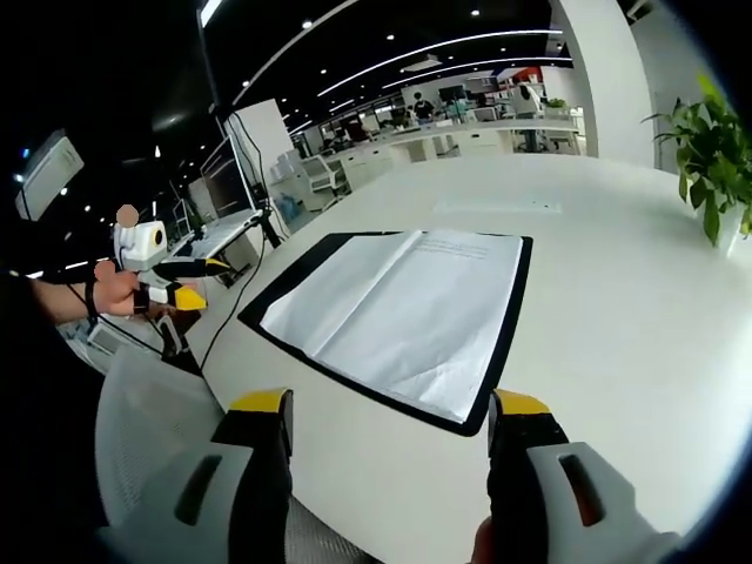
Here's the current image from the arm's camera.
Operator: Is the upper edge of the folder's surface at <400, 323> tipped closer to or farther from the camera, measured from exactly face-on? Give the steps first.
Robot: Normal (right, down, forward): (-0.33, -0.79, -0.52)
Result: Farther
